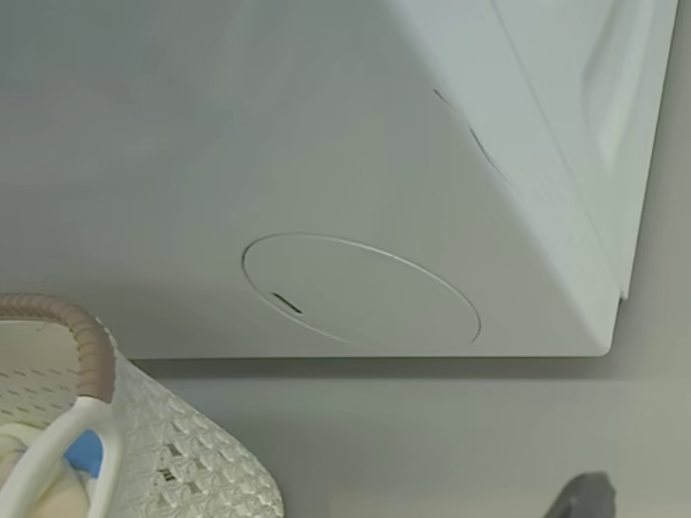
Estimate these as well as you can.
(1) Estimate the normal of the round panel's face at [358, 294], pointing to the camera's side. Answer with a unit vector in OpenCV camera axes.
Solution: x=-0.30, y=0.82, z=-0.48
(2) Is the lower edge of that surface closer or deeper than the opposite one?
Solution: Deeper.
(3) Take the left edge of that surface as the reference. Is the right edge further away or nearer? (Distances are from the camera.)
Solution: Nearer.
